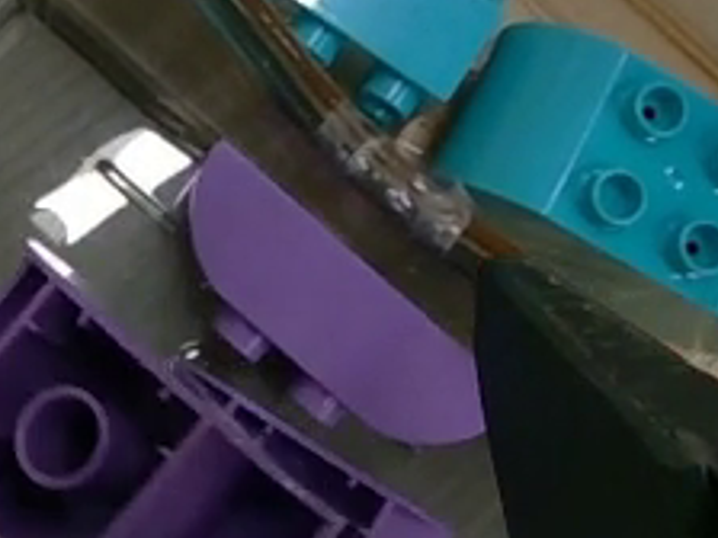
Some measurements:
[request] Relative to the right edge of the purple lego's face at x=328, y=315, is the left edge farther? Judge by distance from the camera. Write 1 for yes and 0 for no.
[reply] 0
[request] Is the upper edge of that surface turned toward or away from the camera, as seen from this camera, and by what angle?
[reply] 0 degrees
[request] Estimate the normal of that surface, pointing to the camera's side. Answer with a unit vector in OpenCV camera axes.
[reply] (0.19, -0.03, -0.98)
